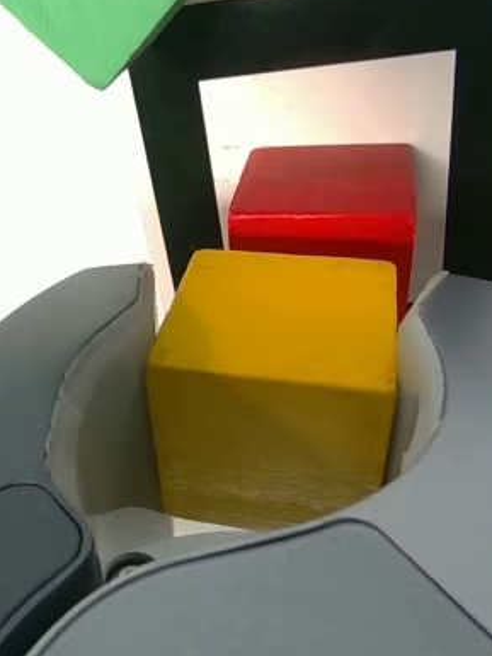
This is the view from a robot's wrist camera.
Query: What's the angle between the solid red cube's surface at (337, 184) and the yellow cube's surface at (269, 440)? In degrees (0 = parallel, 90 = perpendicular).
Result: 88 degrees
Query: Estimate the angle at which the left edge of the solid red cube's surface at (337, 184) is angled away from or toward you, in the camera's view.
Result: 1 degree away from me
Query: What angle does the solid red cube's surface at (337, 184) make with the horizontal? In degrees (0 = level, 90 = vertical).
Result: 88 degrees
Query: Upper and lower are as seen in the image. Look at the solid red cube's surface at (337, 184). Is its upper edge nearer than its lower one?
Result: nope
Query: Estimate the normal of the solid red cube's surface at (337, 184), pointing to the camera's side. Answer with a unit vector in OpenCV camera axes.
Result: x=-0.06, y=-0.82, z=-0.57
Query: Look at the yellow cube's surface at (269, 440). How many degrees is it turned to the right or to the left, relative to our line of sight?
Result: 12 degrees to the left
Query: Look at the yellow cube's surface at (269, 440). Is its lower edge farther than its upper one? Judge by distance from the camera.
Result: yep
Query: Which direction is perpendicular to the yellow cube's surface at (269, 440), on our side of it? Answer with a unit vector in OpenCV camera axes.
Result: x=-0.18, y=0.53, z=-0.83
